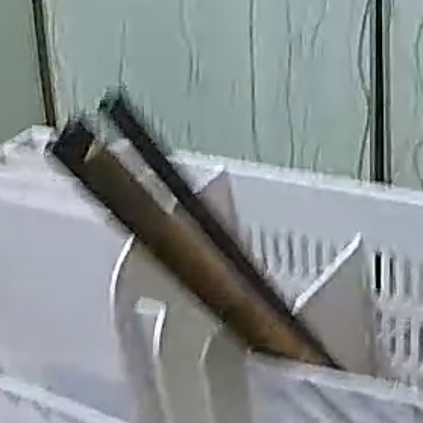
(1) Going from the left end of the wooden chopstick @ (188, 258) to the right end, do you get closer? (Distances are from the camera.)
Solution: no
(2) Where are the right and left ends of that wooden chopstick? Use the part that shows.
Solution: (322, 379) and (57, 134)
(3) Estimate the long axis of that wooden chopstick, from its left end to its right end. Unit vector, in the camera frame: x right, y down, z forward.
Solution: [0.66, 0.64, 0.39]
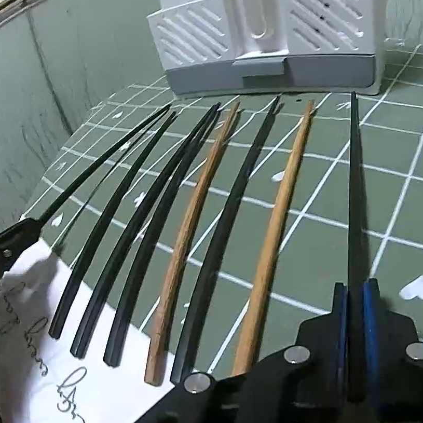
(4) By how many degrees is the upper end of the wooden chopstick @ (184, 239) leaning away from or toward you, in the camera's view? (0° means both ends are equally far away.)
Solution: 42 degrees away
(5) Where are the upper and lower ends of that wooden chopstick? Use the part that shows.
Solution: (239, 100) and (151, 384)
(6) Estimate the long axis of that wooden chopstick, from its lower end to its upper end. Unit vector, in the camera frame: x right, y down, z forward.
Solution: [0.23, -0.74, 0.64]
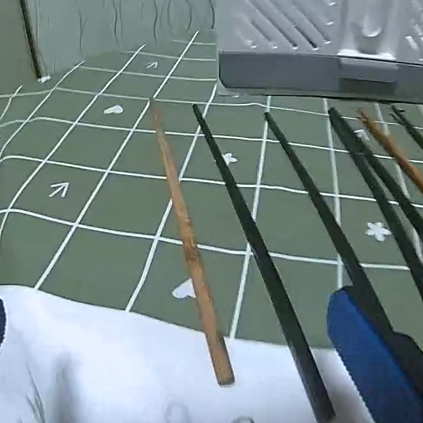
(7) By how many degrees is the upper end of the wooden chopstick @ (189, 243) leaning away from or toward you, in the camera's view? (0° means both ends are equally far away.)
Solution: 48 degrees away
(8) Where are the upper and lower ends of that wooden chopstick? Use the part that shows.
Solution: (151, 100) and (225, 385)
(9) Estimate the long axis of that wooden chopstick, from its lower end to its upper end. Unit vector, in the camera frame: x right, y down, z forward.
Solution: [-0.23, -0.68, 0.69]
